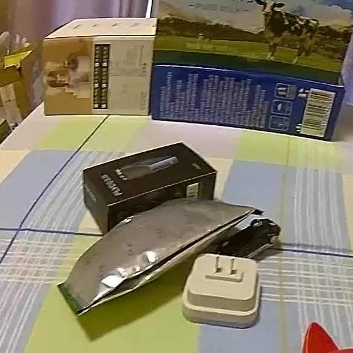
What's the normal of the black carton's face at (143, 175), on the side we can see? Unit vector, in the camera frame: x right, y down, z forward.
[0.03, -0.85, -0.53]

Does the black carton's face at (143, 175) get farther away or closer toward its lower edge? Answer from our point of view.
Closer

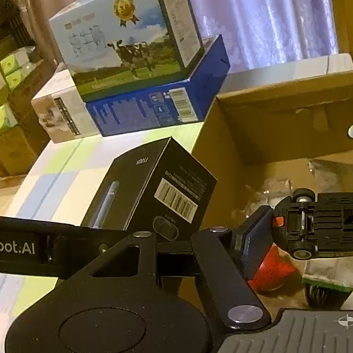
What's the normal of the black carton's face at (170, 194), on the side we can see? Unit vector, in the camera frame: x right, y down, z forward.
[0.53, -0.20, -0.82]

